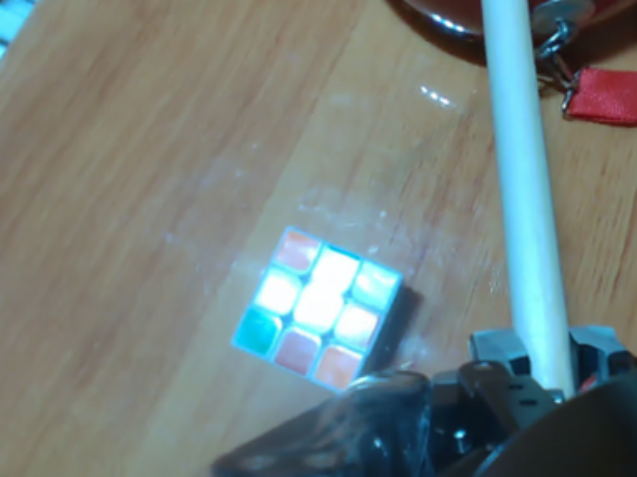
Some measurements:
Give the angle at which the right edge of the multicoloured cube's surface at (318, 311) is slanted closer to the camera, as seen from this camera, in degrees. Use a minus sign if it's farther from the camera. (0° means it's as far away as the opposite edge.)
7
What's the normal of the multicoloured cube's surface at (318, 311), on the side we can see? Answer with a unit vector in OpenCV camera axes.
x=-0.13, y=-0.18, z=-0.98
